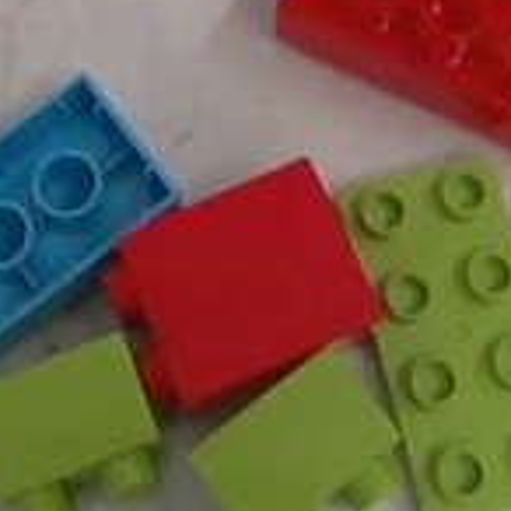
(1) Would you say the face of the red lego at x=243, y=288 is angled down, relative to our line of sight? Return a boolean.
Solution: False
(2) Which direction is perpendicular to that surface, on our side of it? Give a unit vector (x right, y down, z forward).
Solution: (0.01, -0.19, -0.98)
